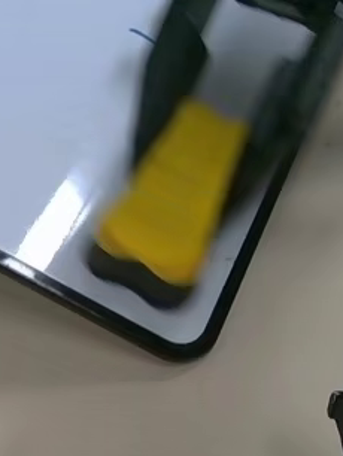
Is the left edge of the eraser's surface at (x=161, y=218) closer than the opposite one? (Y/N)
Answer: Y
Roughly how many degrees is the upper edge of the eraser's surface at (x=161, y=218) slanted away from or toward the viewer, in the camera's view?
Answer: Away by 38 degrees.
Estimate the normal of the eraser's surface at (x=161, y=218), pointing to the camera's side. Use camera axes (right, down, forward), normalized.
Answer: (0.23, -0.59, -0.78)
